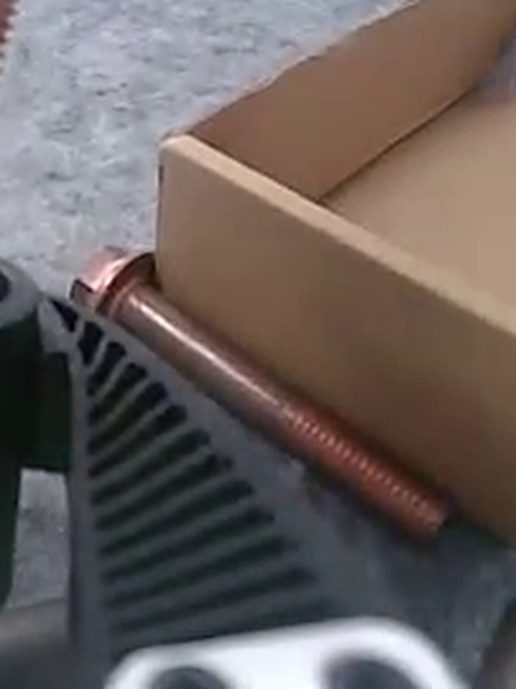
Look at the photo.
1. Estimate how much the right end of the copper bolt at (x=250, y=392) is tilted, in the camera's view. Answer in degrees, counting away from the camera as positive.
-18
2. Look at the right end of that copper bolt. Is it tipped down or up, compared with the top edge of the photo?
down
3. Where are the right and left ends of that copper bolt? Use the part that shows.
(x=438, y=531) and (x=84, y=268)
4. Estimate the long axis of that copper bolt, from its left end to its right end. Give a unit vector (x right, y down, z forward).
(0.78, 0.54, -0.31)
